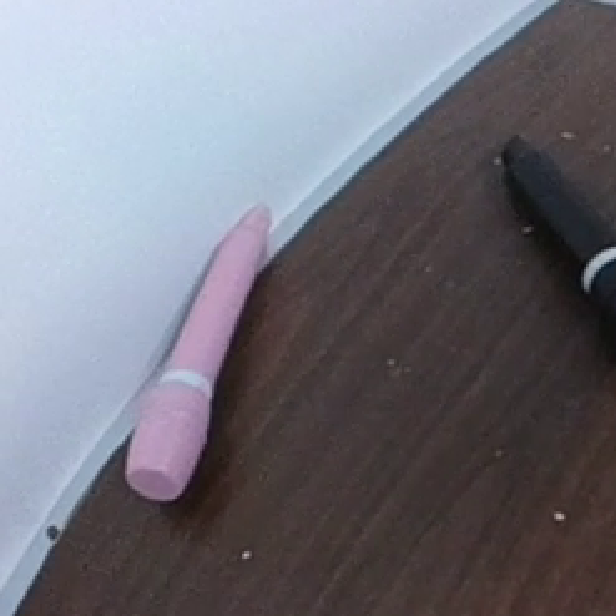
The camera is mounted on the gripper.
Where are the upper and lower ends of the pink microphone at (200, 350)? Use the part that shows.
(262, 205) and (150, 499)

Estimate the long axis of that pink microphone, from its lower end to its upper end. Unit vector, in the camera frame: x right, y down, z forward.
x=0.21, y=-0.67, z=0.71

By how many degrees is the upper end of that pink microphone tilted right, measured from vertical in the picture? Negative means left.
21

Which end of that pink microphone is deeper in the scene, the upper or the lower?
upper

